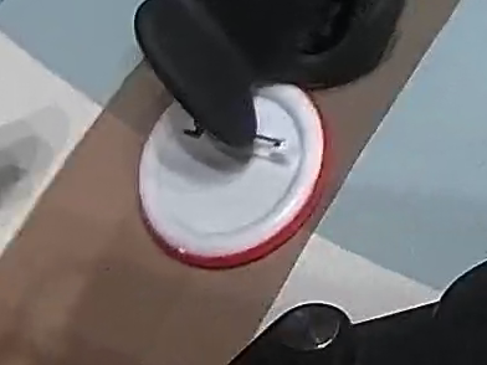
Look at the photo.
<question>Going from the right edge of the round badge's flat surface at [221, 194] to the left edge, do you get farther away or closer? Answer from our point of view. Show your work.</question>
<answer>Normal (right, down, forward): x=-0.41, y=-0.47, z=-0.78
Result: Farther away.</answer>
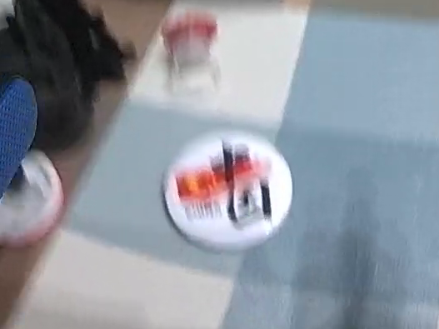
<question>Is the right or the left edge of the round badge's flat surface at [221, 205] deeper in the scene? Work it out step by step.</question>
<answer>Normal (right, down, forward): x=-0.17, y=-0.27, z=-0.95
Result: The left edge.</answer>
